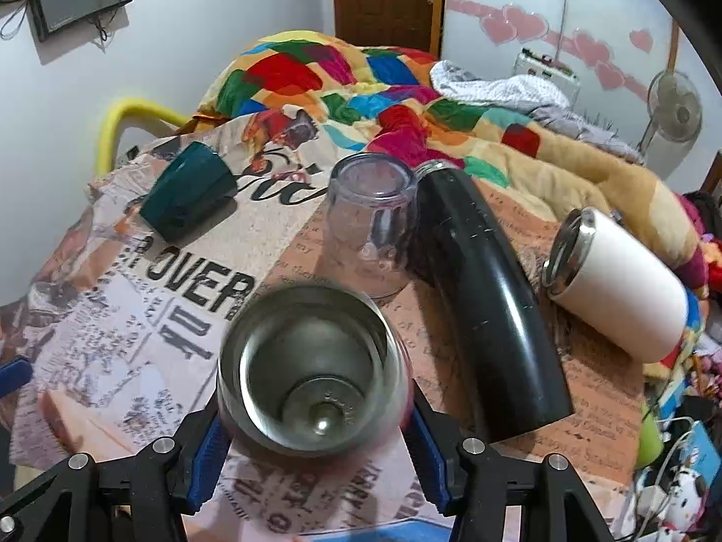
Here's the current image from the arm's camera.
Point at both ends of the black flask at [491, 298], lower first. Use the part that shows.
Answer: [529, 432] and [430, 172]
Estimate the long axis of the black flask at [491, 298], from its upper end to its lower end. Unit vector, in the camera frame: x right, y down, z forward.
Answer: (0.16, 0.80, -0.58)
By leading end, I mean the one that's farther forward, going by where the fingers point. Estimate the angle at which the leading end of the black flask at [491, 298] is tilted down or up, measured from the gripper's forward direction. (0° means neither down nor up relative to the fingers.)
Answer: Up by 45°
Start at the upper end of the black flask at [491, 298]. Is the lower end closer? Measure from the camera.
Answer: Yes
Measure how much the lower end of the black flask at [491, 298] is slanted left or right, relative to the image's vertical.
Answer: Right by 21°
